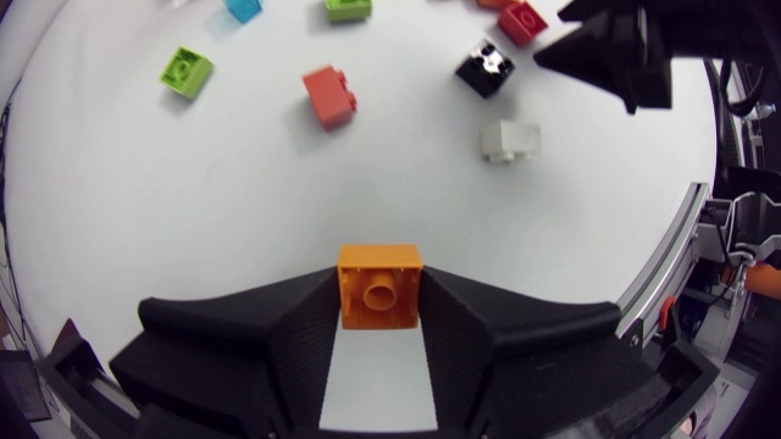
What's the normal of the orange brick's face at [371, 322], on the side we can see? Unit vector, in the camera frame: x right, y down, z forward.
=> [0.04, 0.22, -0.97]
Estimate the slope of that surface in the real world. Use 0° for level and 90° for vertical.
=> 8°
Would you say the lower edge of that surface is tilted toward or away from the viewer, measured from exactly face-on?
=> Away
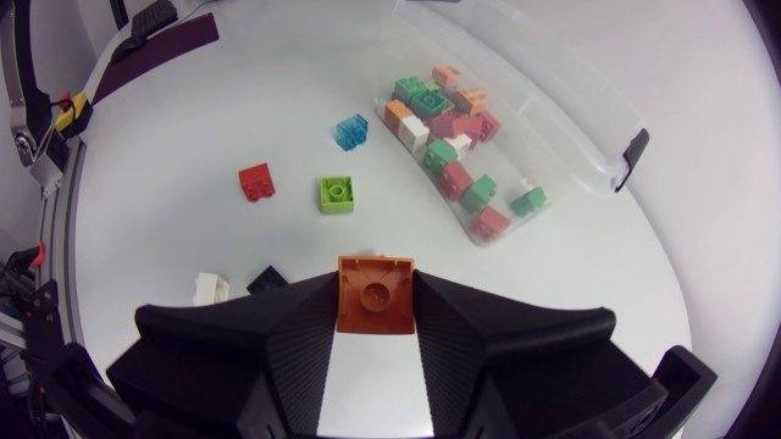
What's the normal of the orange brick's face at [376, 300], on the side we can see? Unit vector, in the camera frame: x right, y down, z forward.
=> [0.03, -0.22, -0.97]
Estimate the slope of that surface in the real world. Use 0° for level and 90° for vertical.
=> 16°
